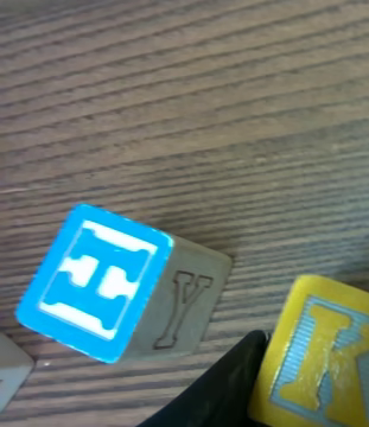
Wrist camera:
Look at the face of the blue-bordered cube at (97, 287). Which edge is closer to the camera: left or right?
Right.
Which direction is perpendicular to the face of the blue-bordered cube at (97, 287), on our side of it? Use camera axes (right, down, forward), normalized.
[-0.52, -0.29, -0.80]
